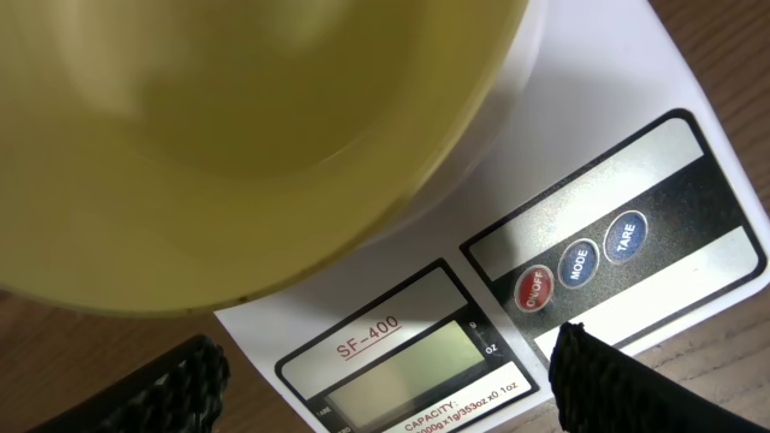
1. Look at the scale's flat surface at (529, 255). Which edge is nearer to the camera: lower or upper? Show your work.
Normal (right, down, forward): [-0.07, 0.26, -0.96]
Result: Upper.
